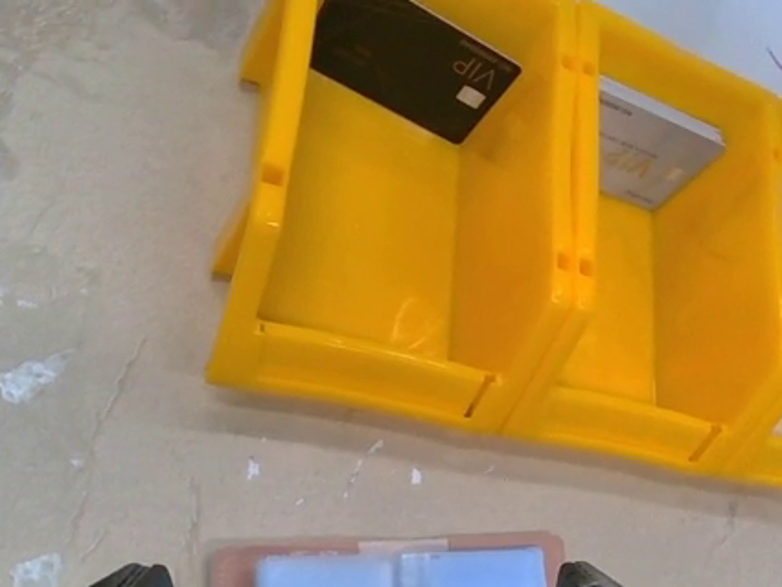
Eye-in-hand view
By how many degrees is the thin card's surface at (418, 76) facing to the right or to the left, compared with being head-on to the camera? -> left by 10°
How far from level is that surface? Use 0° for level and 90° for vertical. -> 82°
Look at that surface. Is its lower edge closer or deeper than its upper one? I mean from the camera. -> deeper
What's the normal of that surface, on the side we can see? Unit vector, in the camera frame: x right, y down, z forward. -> [-0.15, 0.81, -0.57]
